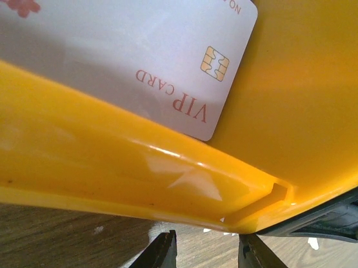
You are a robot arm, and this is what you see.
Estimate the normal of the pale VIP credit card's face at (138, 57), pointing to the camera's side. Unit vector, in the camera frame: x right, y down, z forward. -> (0.52, 0.19, -0.83)
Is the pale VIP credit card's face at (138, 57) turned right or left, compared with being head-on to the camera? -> Right
